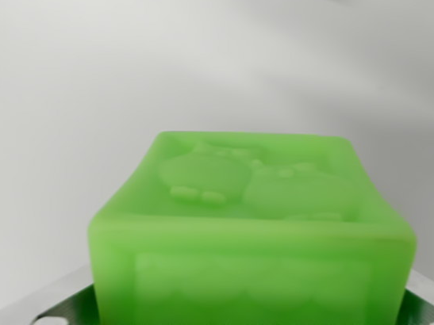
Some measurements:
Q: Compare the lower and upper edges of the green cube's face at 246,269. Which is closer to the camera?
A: Upper.
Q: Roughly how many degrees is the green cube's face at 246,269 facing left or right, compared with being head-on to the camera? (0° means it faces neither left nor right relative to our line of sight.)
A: Left by 2°.
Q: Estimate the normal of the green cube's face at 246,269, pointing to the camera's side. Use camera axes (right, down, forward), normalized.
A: x=-0.09, y=0.48, z=-0.87
